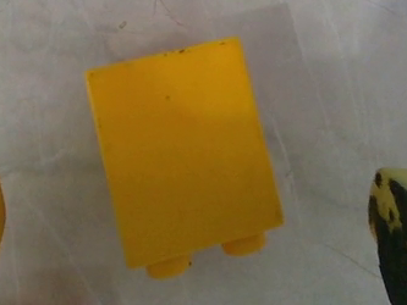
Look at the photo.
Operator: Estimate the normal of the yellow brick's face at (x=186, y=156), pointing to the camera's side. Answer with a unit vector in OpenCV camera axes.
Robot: x=0.13, y=0.14, z=-0.98
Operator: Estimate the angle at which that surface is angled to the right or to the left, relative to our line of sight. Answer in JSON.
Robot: {"direction": "right", "degrees": 6}
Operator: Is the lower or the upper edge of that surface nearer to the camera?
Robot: The upper edge
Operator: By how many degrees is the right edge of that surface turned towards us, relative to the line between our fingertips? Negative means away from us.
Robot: -5
